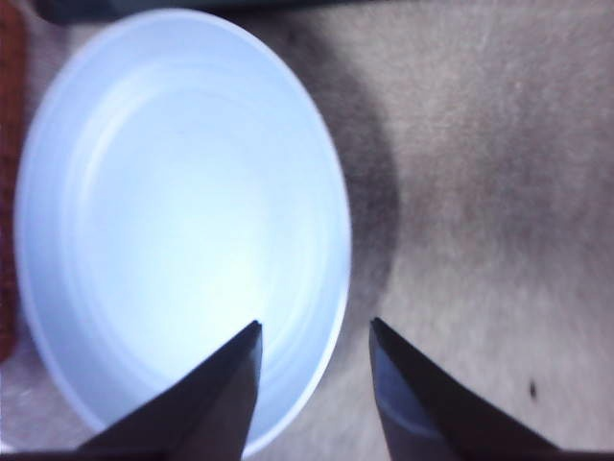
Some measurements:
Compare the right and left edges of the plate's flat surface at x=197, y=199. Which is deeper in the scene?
The left edge.

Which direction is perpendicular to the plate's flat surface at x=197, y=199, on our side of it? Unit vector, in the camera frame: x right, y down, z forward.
(-0.46, 0.03, -0.89)

